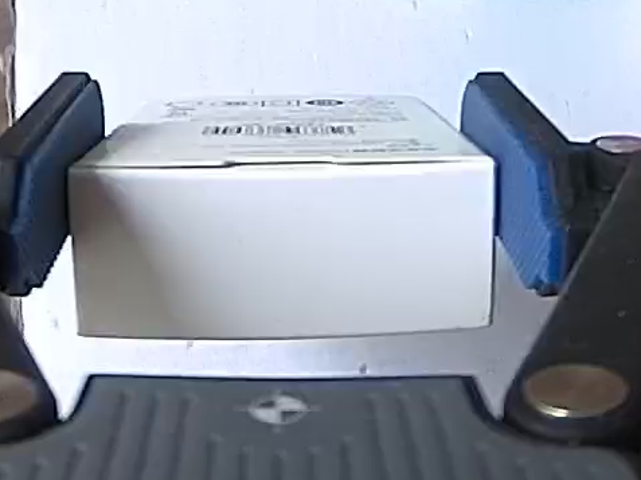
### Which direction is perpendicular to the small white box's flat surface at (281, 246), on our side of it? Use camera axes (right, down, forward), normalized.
[0.01, 0.39, -0.92]

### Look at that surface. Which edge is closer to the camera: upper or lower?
the upper edge

